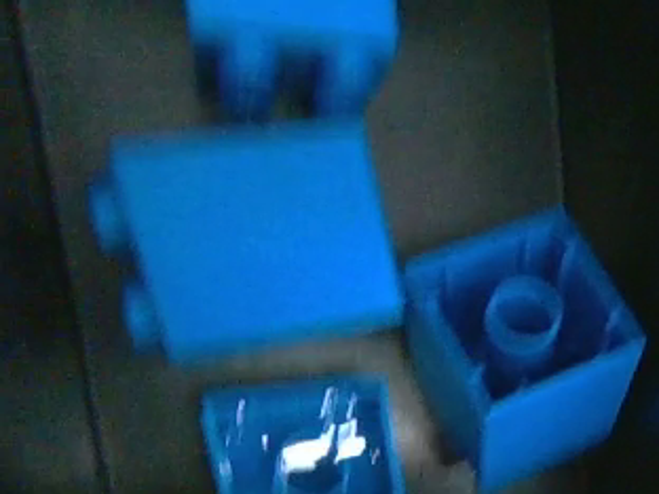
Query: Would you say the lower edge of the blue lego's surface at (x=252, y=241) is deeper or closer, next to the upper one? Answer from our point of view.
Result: Closer
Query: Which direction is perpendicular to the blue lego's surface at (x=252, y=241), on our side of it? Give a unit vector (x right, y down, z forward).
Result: x=0.12, y=-0.15, z=-0.98
